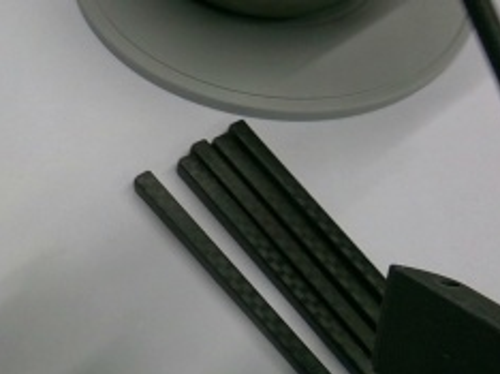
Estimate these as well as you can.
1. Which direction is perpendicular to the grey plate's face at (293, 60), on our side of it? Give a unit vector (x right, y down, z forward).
(0.22, -0.50, -0.84)
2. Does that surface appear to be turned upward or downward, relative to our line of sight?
upward
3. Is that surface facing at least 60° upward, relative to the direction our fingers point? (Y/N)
N
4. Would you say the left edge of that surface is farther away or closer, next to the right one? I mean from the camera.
closer
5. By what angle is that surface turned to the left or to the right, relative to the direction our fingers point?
1° to the right
